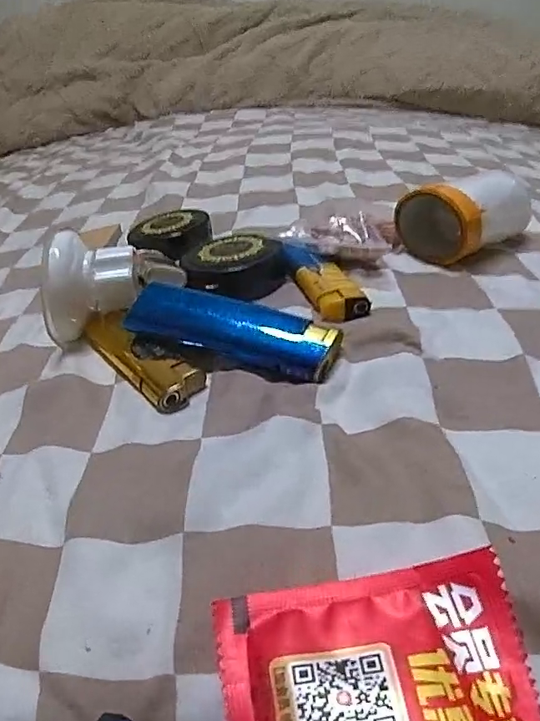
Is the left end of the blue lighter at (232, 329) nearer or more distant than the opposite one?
More distant.
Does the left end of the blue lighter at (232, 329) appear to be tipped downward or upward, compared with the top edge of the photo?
Upward.
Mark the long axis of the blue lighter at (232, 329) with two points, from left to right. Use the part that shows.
(129, 302) and (334, 363)
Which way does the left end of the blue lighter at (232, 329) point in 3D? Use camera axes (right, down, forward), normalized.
[-0.89, -0.31, 0.34]
